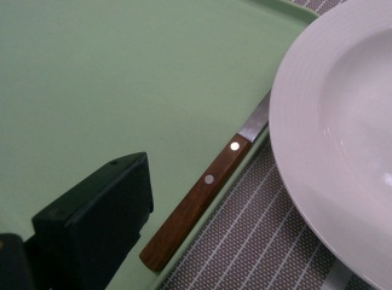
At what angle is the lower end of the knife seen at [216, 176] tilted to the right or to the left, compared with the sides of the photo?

Left by 37°.

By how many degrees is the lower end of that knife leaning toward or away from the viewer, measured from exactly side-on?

Toward by 10°.

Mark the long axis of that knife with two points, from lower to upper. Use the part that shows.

[147, 266] and [276, 96]

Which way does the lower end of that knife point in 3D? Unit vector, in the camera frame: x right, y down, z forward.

[-0.62, 0.76, -0.20]

